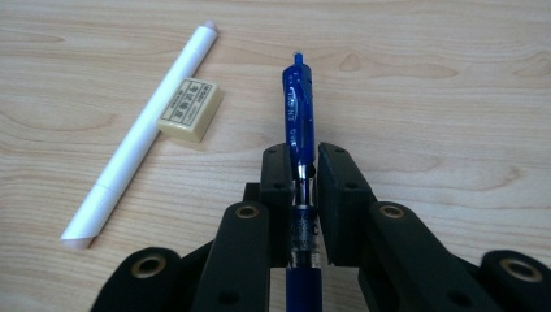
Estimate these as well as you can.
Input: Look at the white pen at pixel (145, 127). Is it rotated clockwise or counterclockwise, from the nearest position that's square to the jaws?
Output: Clockwise.
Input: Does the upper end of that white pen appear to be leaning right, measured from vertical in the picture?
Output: Yes.
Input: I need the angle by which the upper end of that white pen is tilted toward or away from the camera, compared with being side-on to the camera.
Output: Away by 22°.
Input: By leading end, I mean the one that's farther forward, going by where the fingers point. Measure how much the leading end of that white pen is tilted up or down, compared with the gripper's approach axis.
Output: Up by 46°.
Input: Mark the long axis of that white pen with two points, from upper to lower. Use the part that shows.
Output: (211, 21) and (71, 247)
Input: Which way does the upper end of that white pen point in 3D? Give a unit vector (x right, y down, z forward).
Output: x=0.31, y=-0.86, z=0.41
